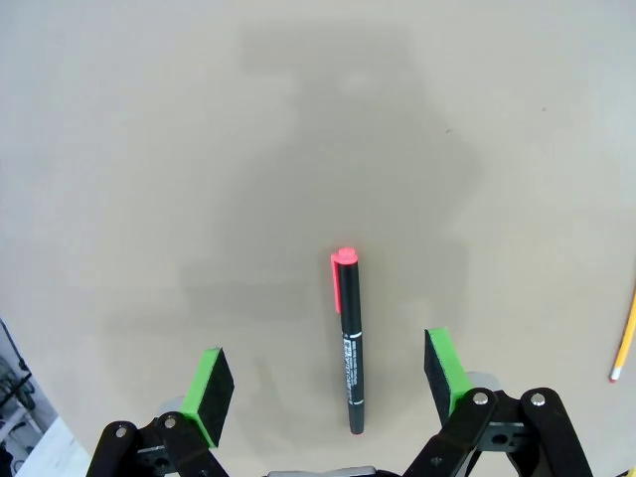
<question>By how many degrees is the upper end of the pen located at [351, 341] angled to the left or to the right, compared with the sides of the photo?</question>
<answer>5° left</answer>
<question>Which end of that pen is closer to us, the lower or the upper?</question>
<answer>Upper</answer>
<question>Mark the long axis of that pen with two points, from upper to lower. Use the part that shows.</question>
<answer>[343, 248] and [359, 433]</answer>
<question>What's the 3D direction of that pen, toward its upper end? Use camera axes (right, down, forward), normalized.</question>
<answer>[-0.11, -0.94, -0.33]</answer>
